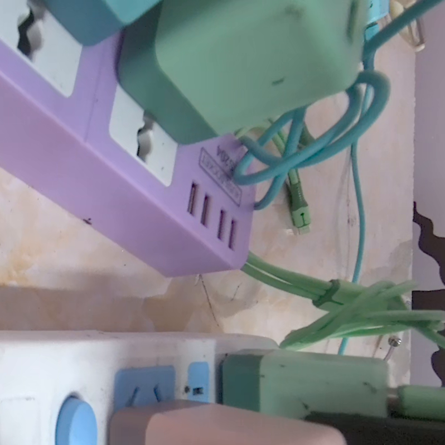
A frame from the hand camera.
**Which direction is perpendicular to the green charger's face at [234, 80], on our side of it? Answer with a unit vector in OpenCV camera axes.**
(-0.11, 0.90, -0.42)

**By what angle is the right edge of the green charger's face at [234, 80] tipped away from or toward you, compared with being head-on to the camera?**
toward by 5 deg

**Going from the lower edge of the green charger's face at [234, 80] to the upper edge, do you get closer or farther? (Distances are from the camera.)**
closer

